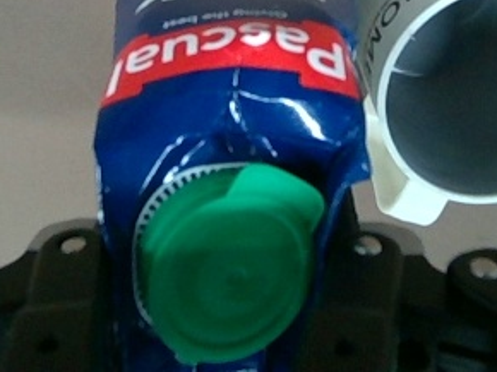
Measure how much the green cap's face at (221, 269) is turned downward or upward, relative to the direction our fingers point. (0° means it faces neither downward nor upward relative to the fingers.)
0°

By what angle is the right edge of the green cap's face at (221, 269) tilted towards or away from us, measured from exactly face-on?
4° away

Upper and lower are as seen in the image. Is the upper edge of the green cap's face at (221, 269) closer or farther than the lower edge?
closer

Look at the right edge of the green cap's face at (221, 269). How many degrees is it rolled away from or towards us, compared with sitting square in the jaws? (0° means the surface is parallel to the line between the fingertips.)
8° away

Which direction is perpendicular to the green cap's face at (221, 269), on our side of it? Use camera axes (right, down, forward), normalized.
[0.09, 0.39, -0.92]

